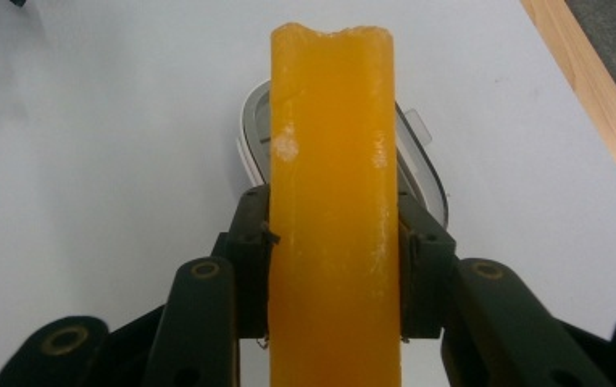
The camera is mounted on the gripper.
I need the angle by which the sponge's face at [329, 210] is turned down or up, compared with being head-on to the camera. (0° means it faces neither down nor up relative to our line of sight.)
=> Up by 1 degree.
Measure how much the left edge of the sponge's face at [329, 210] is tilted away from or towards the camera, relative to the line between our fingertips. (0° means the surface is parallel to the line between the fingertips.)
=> Away from the camera by 5 degrees.
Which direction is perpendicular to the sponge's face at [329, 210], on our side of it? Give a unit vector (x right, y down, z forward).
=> (-0.05, -0.07, -1.00)
